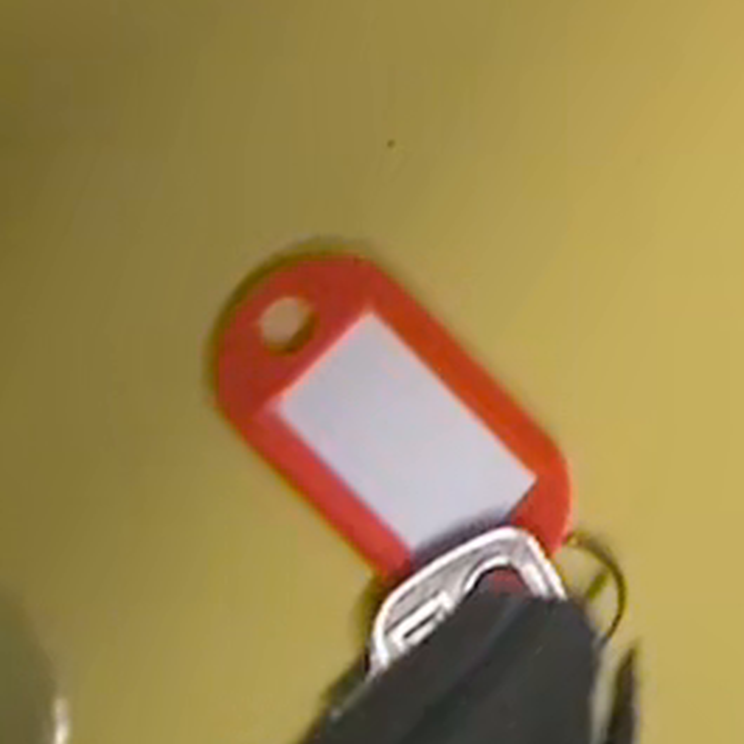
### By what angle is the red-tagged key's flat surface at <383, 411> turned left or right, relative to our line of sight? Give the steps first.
Normal (right, down, forward): x=-0.10, y=0.00, z=-1.00
Result: left by 5°

